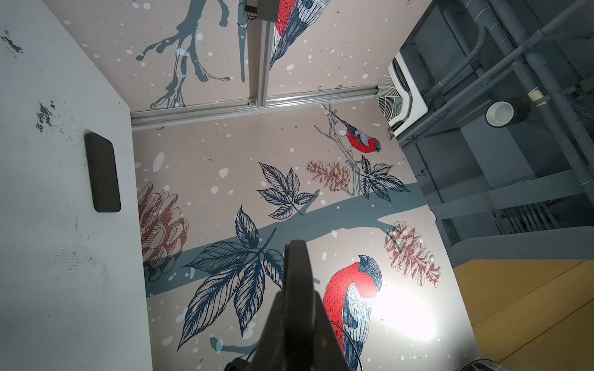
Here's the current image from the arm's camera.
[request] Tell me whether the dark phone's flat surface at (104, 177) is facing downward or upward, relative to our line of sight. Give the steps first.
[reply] Normal (right, down, forward): x=0.95, y=-0.19, z=0.23
Result: up
